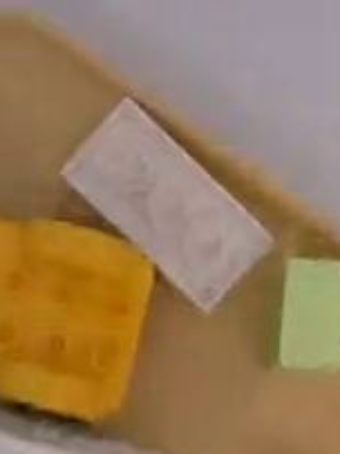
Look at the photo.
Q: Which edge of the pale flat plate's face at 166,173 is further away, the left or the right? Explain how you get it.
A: Normal (right, down, forward): [-0.16, -0.20, -0.97]
Result: left
